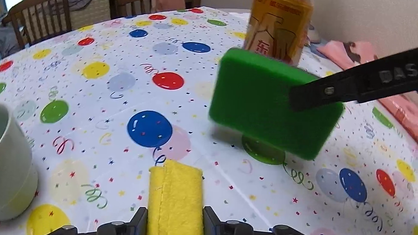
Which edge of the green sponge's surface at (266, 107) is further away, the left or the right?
left
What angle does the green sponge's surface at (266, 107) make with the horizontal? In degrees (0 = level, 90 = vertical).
85 deg
